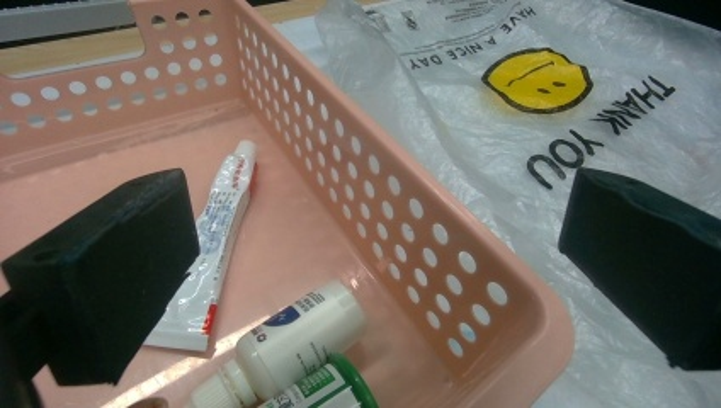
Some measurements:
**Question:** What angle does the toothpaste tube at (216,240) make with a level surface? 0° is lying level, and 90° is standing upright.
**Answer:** 6°.

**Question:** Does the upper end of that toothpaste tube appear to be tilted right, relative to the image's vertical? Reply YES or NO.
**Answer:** YES

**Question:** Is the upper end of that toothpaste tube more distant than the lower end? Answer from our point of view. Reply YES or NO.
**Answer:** YES

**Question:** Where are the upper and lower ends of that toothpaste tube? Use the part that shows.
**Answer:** (245,140) and (183,350)

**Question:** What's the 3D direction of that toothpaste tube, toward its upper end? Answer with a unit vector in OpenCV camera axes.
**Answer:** x=0.04, y=-0.83, z=0.56

